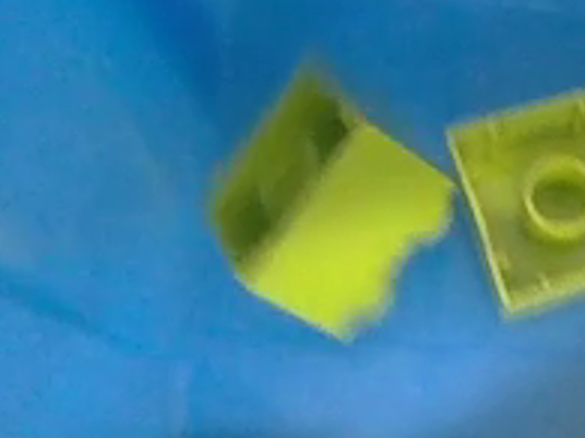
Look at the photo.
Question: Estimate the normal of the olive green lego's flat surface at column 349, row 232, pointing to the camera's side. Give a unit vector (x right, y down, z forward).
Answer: [0.29, 0.23, -0.93]

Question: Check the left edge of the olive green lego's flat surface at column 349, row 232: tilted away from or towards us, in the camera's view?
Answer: towards us

